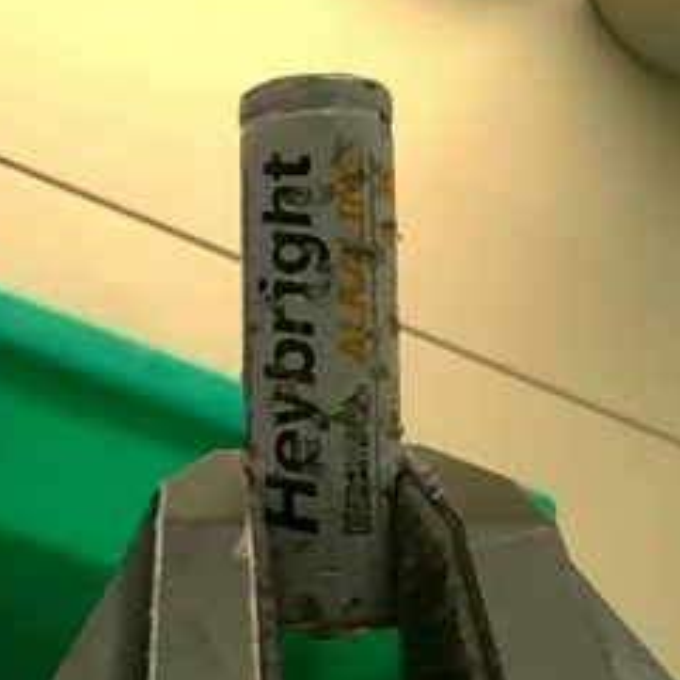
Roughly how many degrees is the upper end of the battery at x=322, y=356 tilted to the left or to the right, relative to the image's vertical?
2 degrees left.
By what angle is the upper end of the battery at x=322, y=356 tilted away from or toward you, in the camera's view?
6 degrees away.
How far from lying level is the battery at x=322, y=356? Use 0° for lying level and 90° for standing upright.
22 degrees.
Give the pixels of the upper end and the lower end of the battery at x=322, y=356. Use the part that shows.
x=311, y=76 and x=333, y=630
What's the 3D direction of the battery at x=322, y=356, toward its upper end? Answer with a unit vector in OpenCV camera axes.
[-0.04, -0.99, 0.11]
